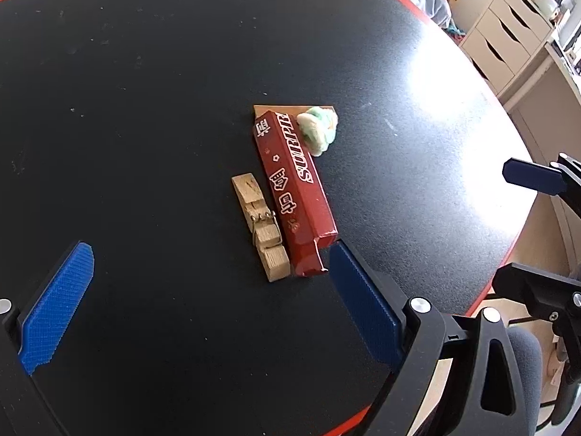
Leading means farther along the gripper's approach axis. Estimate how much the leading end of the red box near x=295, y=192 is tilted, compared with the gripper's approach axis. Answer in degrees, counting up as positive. 47
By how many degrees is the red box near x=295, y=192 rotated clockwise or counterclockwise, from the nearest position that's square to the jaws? Counterclockwise by 13°
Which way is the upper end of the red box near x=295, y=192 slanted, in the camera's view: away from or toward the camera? Away
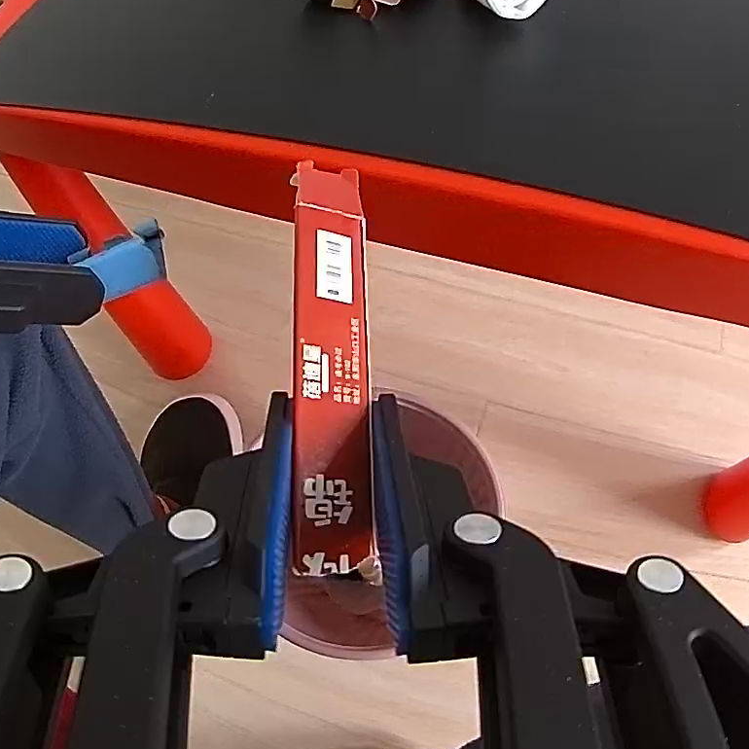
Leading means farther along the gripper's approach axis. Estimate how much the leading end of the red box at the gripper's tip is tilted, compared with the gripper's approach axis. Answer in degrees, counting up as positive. 44
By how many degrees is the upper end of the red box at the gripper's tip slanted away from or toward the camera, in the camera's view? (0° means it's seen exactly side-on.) Away by 24°
